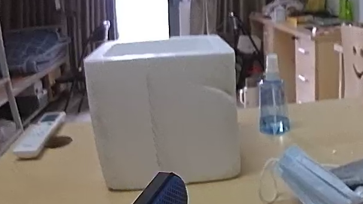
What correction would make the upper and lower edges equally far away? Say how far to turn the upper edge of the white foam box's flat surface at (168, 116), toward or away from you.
Turn it 19° away from me.
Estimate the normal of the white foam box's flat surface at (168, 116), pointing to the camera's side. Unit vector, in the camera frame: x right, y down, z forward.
[0.06, 0.29, -0.96]
